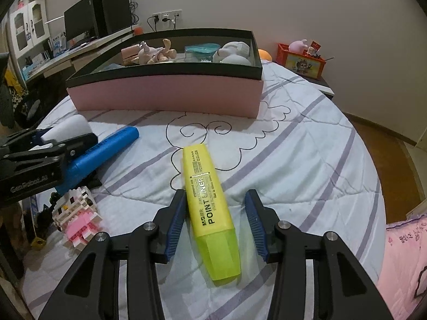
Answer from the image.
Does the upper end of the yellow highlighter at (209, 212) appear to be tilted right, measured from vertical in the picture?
No
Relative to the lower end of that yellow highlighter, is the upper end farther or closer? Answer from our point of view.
Farther
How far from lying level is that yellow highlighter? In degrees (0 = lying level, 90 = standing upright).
0°
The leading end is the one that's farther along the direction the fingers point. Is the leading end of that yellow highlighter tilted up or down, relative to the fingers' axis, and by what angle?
35° up
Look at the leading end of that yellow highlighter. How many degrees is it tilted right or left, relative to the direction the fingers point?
17° left
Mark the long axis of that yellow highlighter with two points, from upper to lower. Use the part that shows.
(193, 145) and (227, 278)
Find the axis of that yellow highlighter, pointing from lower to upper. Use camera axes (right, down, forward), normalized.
(-0.23, -0.77, 0.59)
